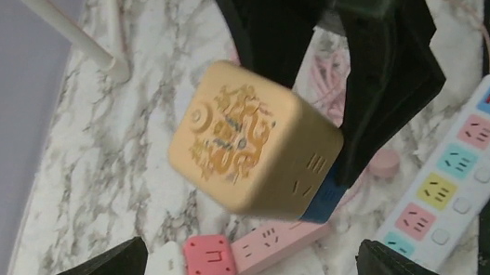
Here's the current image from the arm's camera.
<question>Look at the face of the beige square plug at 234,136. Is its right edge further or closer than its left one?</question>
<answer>closer</answer>
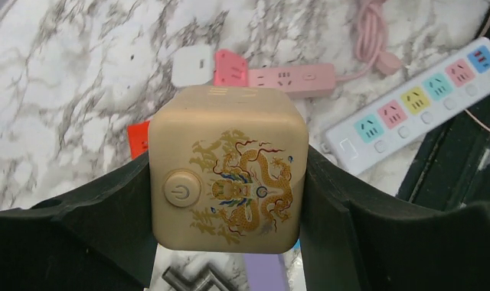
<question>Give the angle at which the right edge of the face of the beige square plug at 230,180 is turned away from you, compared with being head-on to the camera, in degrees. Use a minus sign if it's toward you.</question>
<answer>-6</answer>
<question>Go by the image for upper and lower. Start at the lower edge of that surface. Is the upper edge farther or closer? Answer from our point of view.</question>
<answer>closer</answer>
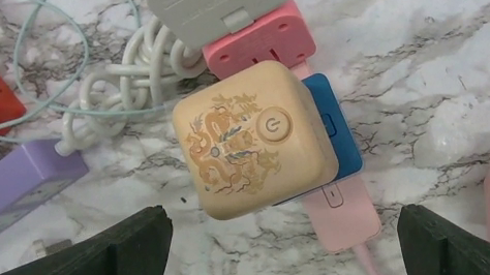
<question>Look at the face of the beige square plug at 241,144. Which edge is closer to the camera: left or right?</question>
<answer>right</answer>
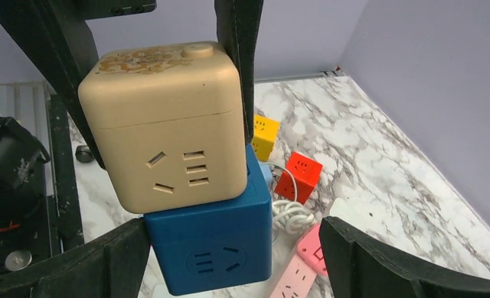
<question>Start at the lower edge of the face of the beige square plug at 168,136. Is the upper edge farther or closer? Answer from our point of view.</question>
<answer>closer</answer>
